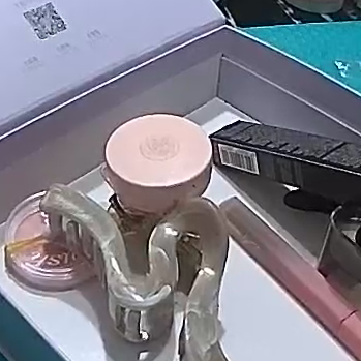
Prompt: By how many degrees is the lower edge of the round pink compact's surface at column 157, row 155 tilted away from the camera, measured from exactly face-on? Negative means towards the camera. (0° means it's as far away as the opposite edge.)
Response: -46

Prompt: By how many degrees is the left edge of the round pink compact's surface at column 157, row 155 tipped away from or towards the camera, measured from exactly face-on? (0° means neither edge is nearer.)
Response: 2° away from the camera.

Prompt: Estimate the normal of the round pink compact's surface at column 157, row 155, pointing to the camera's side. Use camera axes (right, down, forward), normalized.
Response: [0.01, -0.69, -0.73]

